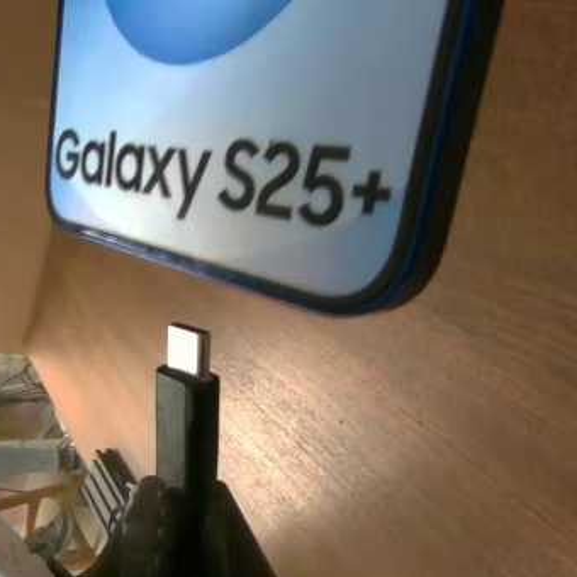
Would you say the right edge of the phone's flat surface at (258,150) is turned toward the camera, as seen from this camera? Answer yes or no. Yes.
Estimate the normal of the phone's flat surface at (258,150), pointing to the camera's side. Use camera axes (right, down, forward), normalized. (-0.59, 0.03, -0.81)
